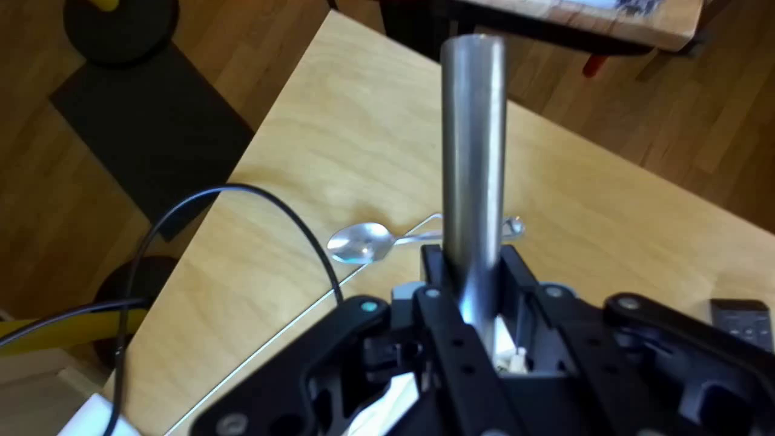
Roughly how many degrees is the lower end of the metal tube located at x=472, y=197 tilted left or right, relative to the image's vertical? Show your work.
Ends: lower x=472, y=354; upper x=471, y=34
Result: 0°
